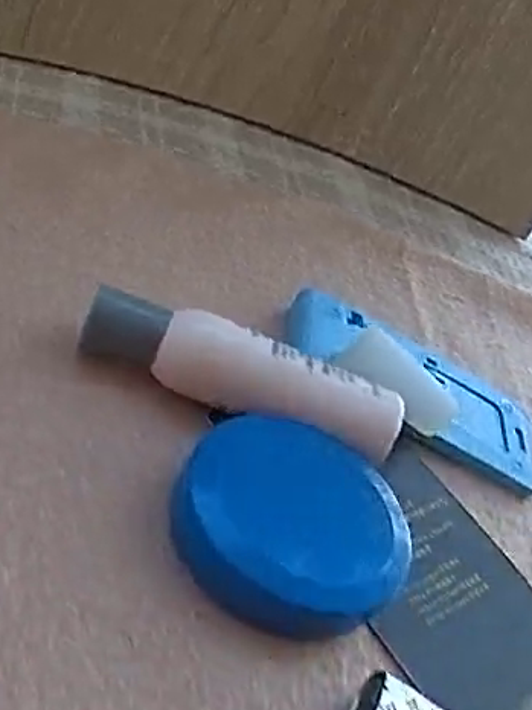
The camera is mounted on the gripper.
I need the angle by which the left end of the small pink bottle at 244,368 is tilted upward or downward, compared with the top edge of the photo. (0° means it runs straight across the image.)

19° up

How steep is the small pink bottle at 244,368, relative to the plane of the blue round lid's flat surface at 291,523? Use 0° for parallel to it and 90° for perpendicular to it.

5°

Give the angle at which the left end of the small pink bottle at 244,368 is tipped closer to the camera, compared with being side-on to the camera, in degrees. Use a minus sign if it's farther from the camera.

4

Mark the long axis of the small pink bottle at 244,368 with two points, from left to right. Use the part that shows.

85,318 and 400,429

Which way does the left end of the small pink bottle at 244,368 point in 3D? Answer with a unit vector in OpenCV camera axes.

x=-0.93, y=-0.35, z=-0.08

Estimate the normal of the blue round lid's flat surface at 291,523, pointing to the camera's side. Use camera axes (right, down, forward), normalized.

x=0.40, y=-0.68, z=-0.61

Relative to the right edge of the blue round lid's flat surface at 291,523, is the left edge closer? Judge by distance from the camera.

yes

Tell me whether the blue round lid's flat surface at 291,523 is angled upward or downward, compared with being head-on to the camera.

up

